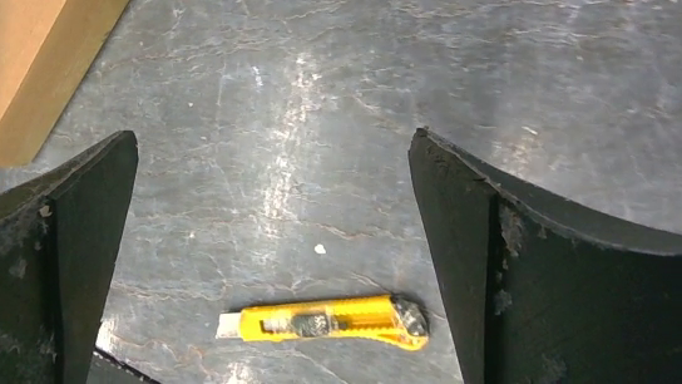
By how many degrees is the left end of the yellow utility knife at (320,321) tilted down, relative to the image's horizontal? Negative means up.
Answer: 3
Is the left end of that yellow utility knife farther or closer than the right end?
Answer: farther
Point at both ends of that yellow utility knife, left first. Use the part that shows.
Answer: (217,327) and (426,315)
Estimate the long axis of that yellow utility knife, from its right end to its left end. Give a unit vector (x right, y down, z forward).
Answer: [-0.95, 0.15, 0.28]
